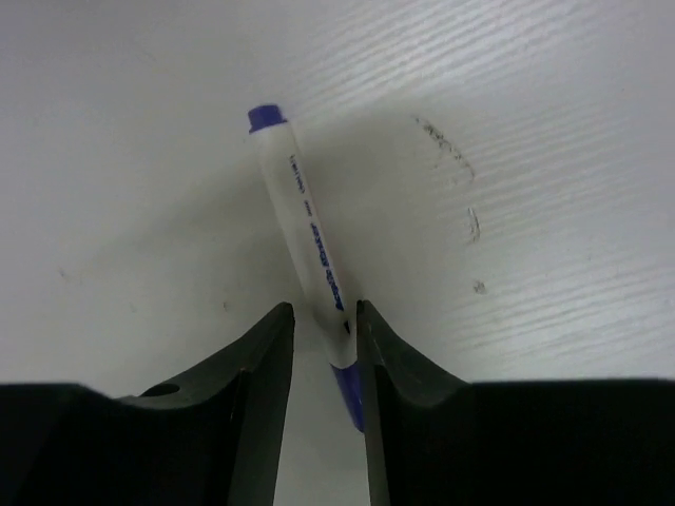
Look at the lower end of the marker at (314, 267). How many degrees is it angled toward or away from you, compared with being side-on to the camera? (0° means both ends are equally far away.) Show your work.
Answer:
Ends: lower (366, 430); upper (263, 105)
Axis, upper to lower (right, down, forward): x=0.28, y=0.94, z=0.21
Result: away from me by 15°
